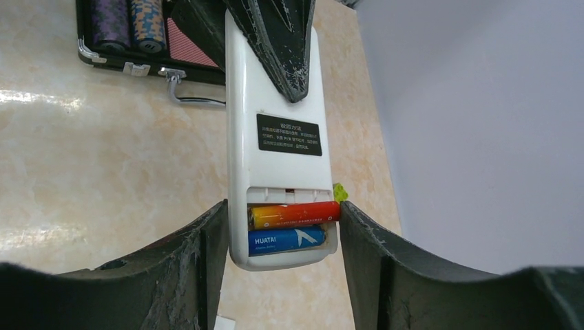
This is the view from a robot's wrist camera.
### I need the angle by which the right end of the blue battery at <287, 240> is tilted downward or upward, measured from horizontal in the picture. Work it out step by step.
Ends: right <325, 236>; left <248, 243>
Result: 6 degrees up

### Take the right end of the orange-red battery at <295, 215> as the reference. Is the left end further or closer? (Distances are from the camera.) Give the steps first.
Ends: left <249, 220>; right <340, 210>
Axis, right to left (right, down, forward): (-0.89, 0.02, -0.45)
Result: closer

